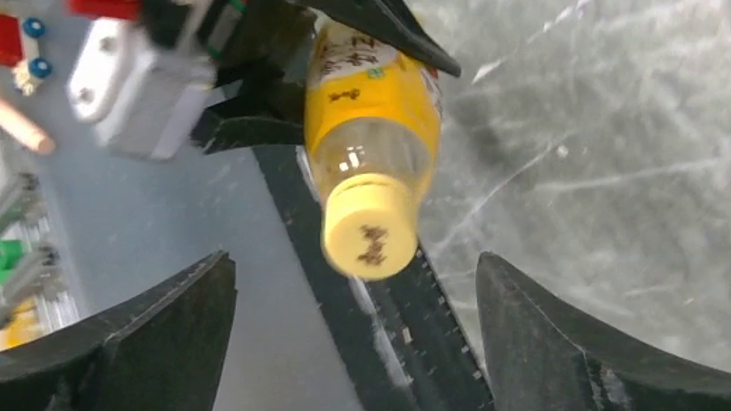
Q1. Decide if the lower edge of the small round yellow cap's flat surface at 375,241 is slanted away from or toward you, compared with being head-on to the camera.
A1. Away.

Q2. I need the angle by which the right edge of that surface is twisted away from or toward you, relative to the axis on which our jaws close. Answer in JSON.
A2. {"direction": "none", "degrees": 0}

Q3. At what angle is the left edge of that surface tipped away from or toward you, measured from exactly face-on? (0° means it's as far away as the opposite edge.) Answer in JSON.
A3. {"direction": "away", "degrees": 1}

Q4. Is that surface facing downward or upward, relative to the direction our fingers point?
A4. Up.

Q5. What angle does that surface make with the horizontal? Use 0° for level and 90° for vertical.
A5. 43°.

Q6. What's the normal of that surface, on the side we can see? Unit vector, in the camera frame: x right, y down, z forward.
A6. x=-0.03, y=0.48, z=-0.88

